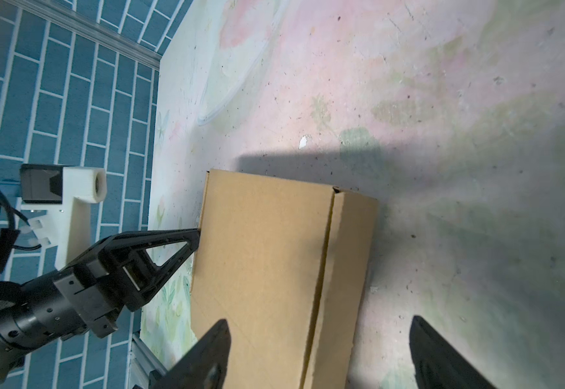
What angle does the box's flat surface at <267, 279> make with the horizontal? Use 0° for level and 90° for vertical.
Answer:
3 degrees
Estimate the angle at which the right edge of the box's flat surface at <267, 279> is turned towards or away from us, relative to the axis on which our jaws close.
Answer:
towards us by 44 degrees
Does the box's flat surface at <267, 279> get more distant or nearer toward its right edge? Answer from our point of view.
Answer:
nearer
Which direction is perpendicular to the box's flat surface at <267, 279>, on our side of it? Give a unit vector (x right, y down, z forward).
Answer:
(-0.79, -0.14, -0.60)
